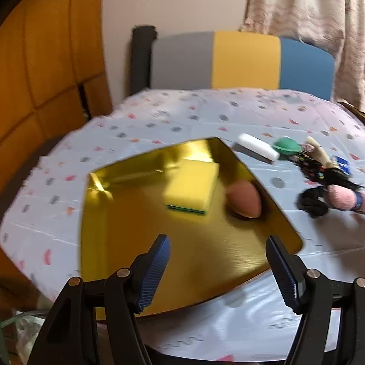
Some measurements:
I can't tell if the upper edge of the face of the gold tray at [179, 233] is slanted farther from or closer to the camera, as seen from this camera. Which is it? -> Farther
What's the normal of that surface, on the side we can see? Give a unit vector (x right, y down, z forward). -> [-0.12, -0.71, -0.69]
